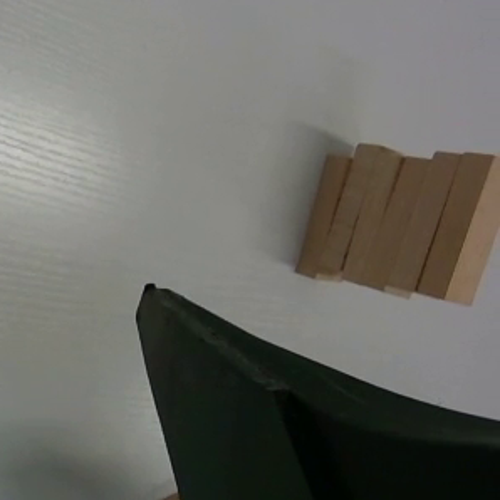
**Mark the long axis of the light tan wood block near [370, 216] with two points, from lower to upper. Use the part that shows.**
[350, 281] and [391, 148]

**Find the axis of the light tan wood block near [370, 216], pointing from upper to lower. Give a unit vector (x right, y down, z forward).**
(-0.26, 0.96, 0.07)

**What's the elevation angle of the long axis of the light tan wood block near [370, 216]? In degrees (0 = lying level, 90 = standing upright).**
0 degrees

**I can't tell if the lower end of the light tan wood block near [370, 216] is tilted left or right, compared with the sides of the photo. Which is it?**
left

